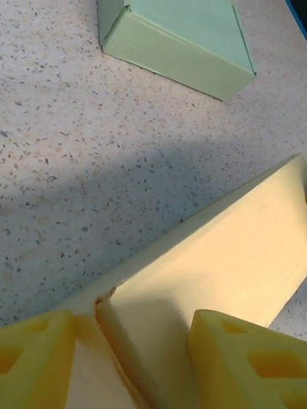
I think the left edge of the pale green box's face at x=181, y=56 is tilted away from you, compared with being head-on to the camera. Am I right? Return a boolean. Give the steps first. Normal (right, down, forward): (0.16, 0.89, -0.42)
Result: False
